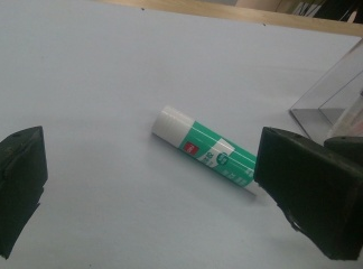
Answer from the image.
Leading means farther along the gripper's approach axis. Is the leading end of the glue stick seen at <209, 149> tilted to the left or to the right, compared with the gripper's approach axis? To the left.
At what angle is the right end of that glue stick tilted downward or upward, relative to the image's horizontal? 32° downward.
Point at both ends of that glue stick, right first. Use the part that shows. <269, 186> and <157, 116>
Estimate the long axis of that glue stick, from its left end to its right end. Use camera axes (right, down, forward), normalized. x=0.84, y=0.54, z=-0.01
